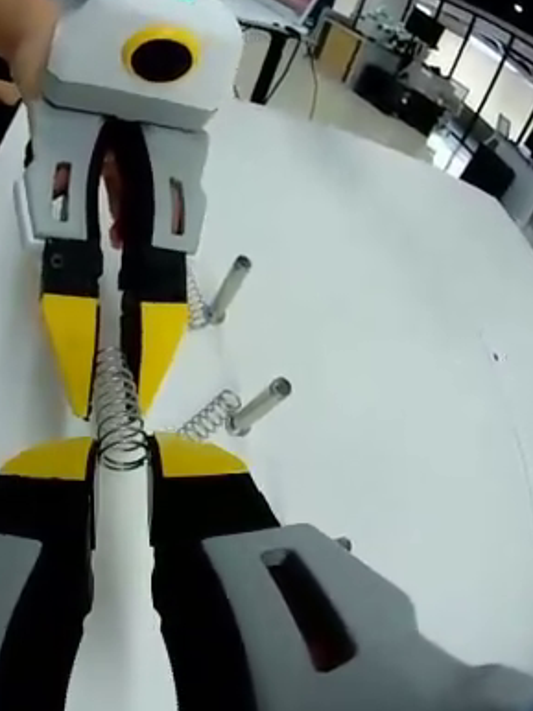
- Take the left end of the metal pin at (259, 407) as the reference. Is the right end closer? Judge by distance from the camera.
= yes
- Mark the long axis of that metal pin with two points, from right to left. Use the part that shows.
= (287, 381) and (229, 432)
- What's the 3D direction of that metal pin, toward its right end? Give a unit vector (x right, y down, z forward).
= (0.45, -0.50, -0.74)
